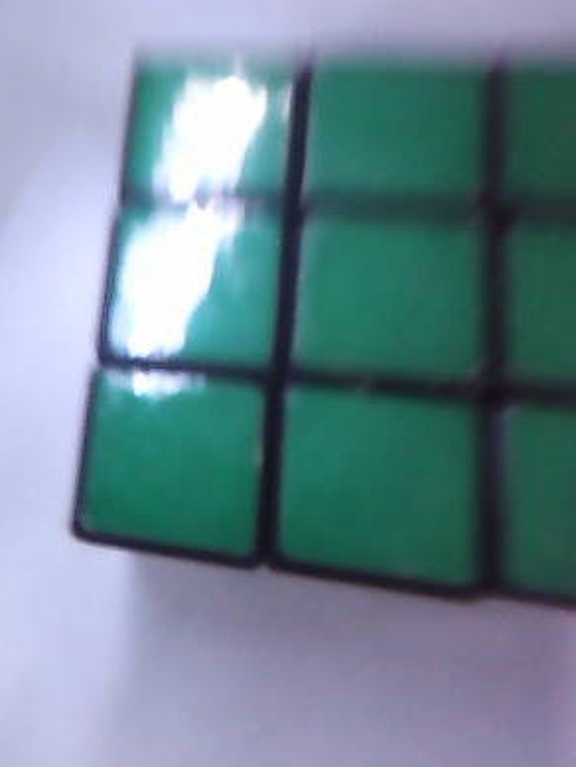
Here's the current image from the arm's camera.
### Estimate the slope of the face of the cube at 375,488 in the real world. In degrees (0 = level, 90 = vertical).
1°

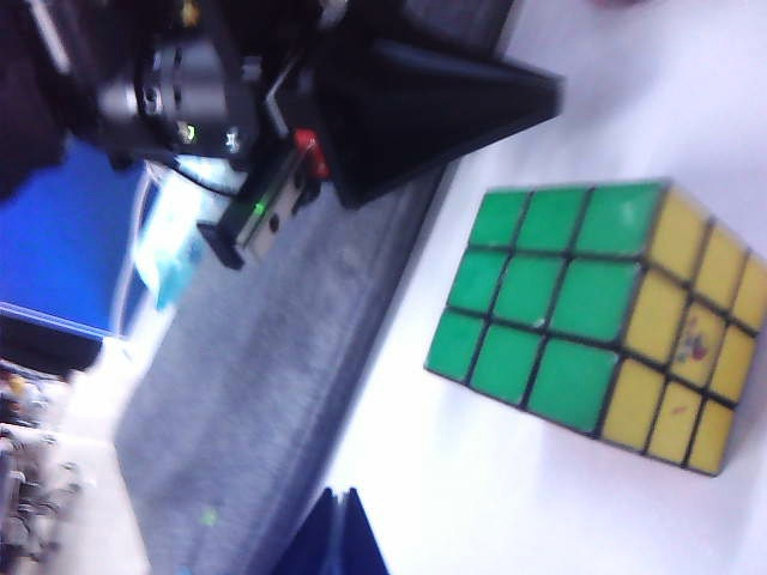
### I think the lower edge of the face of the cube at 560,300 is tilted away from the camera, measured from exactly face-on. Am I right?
no

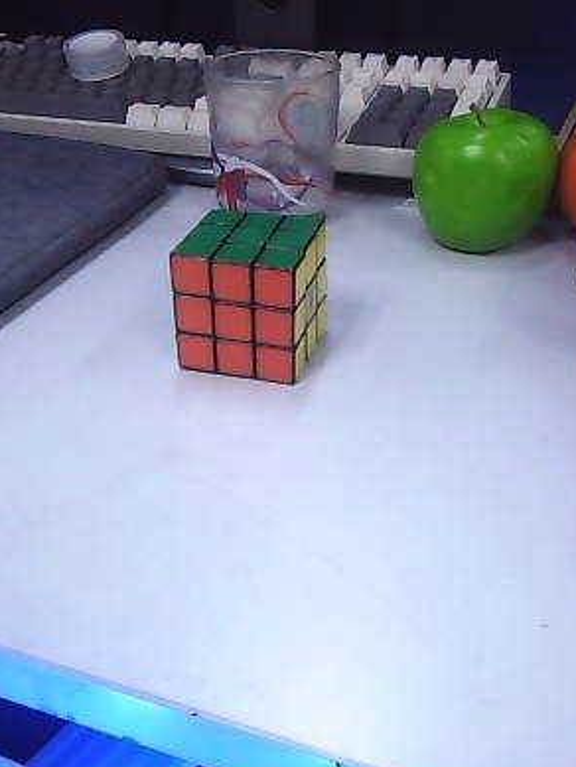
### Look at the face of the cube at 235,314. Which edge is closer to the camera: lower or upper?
upper

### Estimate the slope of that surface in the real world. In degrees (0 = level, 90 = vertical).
89°

